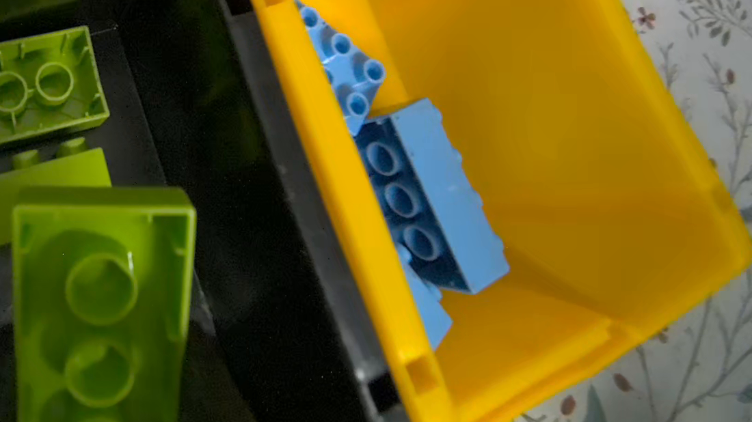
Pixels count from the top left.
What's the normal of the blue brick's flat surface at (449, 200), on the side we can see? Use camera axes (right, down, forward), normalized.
x=0.66, y=0.00, z=-0.75
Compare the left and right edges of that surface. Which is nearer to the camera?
left
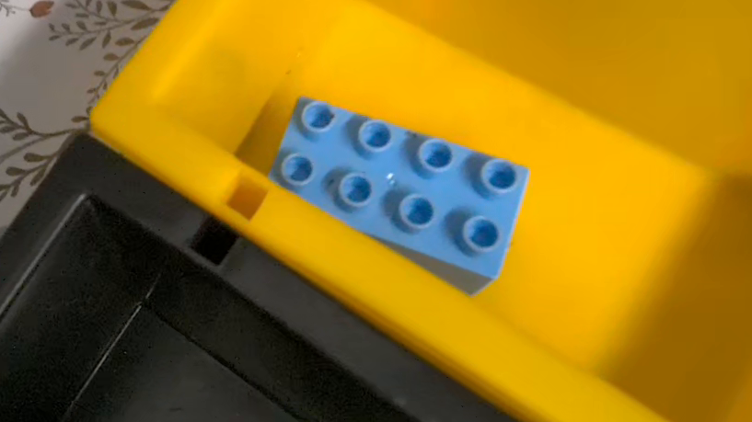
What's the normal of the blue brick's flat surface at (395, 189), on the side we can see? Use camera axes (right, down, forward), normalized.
x=0.21, y=-0.40, z=-0.89
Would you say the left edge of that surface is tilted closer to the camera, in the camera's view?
yes
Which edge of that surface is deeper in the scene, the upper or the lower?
upper
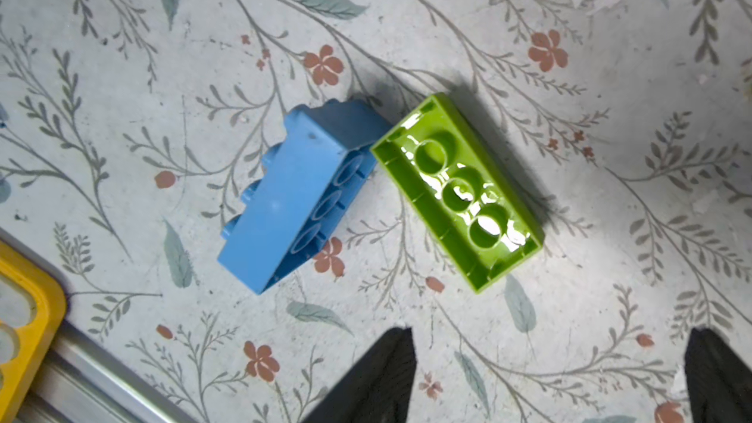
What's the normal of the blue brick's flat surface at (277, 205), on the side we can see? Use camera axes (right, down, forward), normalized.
x=-0.48, y=0.34, z=-0.81
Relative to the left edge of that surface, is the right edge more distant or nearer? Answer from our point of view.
nearer
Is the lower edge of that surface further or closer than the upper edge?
further
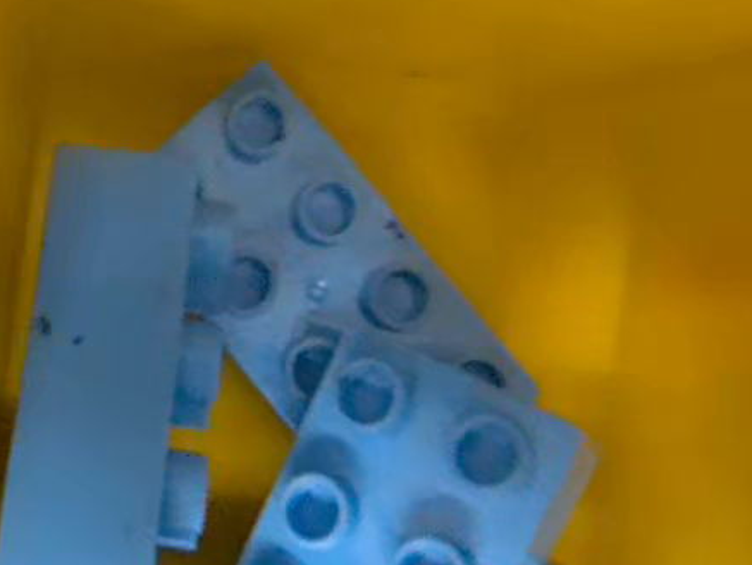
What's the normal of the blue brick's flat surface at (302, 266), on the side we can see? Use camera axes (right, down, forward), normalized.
x=0.20, y=-0.04, z=-0.98
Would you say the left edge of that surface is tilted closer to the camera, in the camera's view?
yes
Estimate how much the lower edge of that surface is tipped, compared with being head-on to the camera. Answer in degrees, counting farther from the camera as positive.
-3
